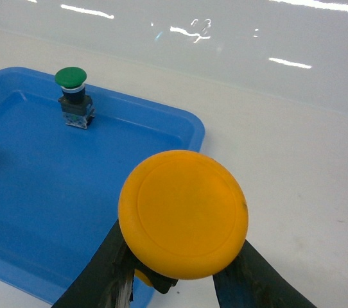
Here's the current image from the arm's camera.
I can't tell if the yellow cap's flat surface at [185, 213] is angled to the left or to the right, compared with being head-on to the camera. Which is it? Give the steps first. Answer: Normal (right, down, forward): (0.15, -0.51, -0.85)
Result: Right.
